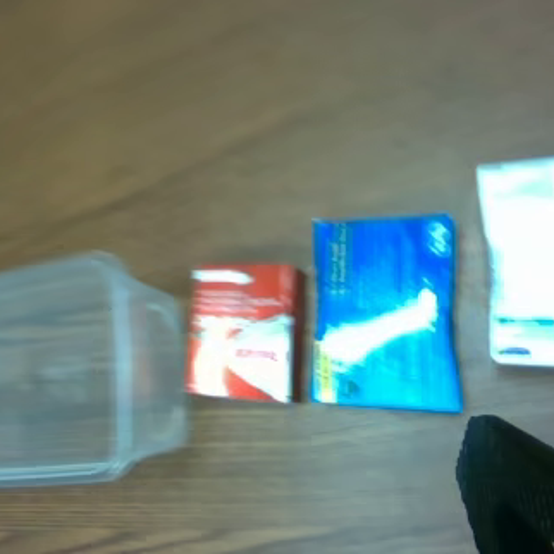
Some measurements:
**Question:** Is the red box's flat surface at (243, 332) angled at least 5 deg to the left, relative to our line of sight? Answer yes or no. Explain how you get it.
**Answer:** Normal (right, down, forward): (-0.29, -0.20, -0.94)
Result: yes

